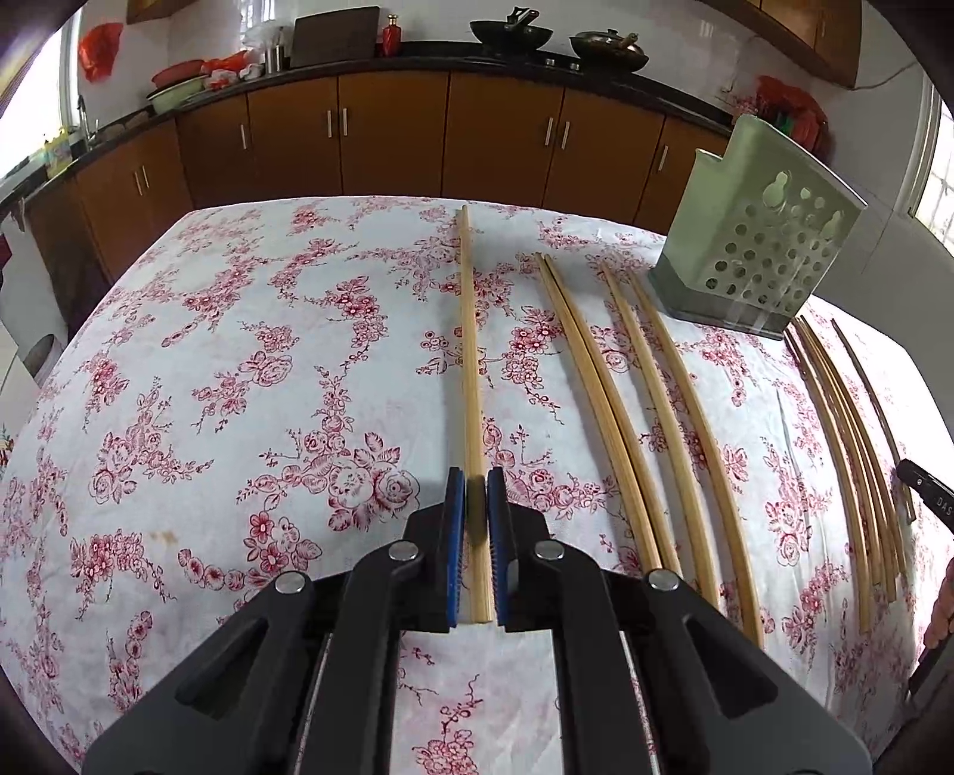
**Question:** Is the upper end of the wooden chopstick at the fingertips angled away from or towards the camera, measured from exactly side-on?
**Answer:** Away from the camera.

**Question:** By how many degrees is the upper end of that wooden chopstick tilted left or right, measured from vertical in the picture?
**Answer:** 2° left.

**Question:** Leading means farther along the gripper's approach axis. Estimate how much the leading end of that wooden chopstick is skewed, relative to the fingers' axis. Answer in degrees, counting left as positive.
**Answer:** 3

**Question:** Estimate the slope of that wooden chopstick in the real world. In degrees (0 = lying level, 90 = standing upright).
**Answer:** 0°.

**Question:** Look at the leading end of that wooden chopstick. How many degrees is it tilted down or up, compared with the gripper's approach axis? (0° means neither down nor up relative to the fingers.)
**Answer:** 36° up.

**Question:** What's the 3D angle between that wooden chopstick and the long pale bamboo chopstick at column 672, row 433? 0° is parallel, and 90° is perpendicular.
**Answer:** 2°.

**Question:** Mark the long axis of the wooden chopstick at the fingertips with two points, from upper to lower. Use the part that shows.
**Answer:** column 464, row 205 and column 482, row 622

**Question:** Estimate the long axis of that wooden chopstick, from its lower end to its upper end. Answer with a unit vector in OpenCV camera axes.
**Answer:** [-0.04, -0.78, 0.62]

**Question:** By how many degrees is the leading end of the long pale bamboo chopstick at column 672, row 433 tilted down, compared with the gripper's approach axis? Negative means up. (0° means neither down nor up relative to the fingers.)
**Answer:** -37

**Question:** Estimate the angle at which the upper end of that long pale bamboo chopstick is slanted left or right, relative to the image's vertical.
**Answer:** 17° left.

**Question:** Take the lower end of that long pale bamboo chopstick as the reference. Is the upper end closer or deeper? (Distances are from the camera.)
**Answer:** Deeper.

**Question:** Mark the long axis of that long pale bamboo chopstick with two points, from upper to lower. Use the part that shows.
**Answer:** column 603, row 264 and column 712, row 608

